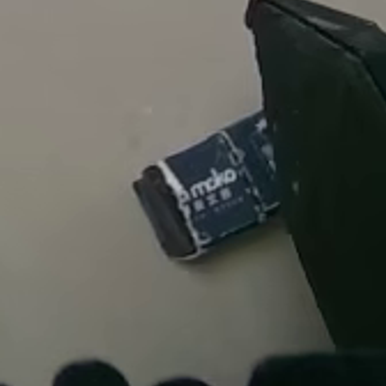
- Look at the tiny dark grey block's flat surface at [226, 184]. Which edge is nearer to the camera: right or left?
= The left edge
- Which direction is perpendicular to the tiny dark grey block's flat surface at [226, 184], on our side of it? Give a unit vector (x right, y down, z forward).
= [0.32, -0.07, -0.94]
